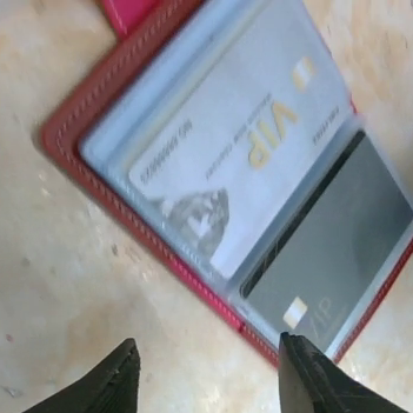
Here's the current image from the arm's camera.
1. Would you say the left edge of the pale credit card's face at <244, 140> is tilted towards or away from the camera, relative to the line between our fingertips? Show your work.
Normal (right, down, forward): [0.54, 0.05, -0.84]
Line between the fingertips: [1.00, 0.00, -0.02]
Result: Towards
